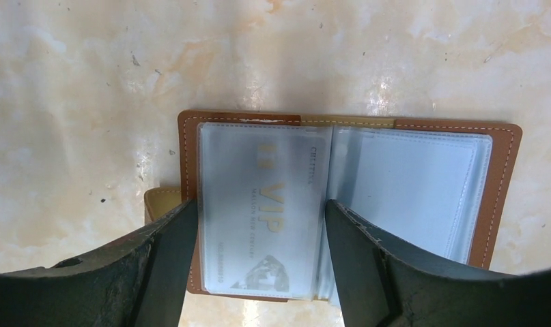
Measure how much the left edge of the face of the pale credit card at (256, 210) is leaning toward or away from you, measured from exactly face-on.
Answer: 6 degrees away
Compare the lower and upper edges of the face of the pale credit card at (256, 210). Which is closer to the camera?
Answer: upper
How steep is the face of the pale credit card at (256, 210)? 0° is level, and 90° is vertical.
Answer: 5 degrees
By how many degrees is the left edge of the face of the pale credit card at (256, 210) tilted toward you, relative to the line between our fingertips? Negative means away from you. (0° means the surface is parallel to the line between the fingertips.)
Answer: -3
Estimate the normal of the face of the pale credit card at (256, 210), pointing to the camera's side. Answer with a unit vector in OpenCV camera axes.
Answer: x=-0.03, y=0.18, z=-0.98
